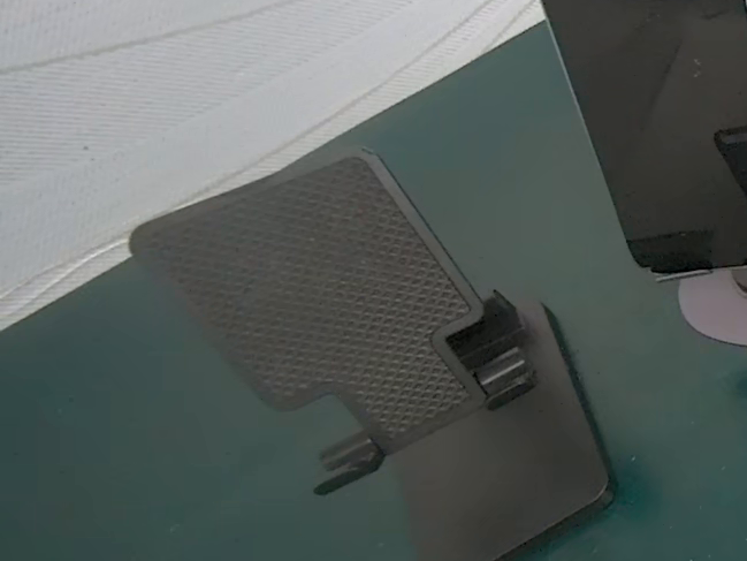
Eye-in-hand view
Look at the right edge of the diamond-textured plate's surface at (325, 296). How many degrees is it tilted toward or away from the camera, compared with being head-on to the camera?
toward by 12°

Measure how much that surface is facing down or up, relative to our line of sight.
down by 15°

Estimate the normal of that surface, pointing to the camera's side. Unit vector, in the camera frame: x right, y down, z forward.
[-0.17, 0.24, -0.96]

